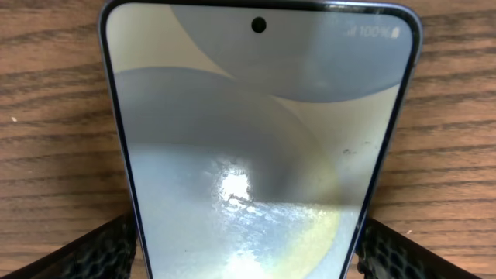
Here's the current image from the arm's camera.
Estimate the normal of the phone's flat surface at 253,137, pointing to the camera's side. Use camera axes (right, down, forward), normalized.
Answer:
(0.00, 0.44, -0.90)
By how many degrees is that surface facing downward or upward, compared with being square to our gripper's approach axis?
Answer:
0 degrees
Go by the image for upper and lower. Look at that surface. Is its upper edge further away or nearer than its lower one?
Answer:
nearer
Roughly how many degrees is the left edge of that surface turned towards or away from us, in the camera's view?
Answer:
towards us by 1 degree
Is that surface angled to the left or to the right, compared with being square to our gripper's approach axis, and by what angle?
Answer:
0 degrees
